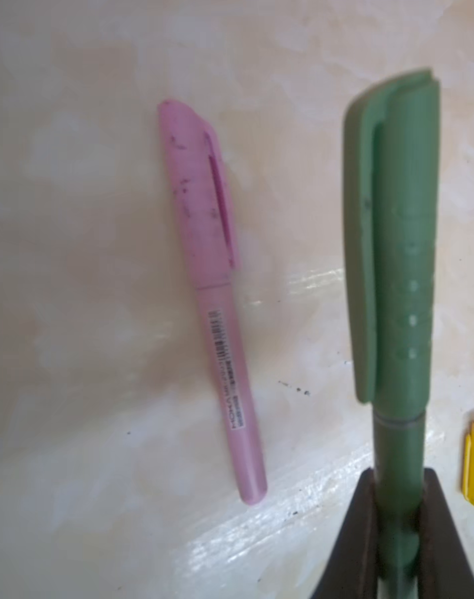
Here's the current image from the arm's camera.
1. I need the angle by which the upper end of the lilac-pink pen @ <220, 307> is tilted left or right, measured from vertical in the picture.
9° left.
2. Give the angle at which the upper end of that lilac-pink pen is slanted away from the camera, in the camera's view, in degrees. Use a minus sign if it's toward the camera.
-7
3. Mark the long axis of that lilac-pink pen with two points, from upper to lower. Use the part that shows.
<186, 101> and <252, 504>
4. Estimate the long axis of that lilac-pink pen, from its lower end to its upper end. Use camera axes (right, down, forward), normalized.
[-0.15, -0.98, -0.08]
